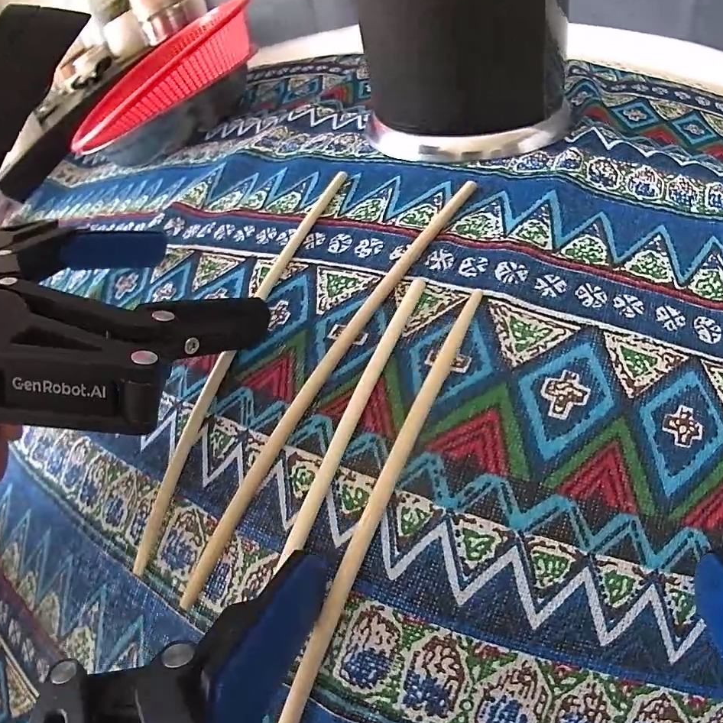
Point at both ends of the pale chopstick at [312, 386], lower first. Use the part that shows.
[184, 609] and [474, 183]
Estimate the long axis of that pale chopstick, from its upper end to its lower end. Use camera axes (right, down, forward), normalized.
[-0.53, 0.77, -0.36]
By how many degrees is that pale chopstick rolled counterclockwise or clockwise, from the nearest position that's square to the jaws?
clockwise by 31°
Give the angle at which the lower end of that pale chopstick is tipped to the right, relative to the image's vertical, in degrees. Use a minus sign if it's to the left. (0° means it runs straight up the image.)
-34
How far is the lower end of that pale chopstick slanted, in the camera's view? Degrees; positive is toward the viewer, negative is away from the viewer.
21
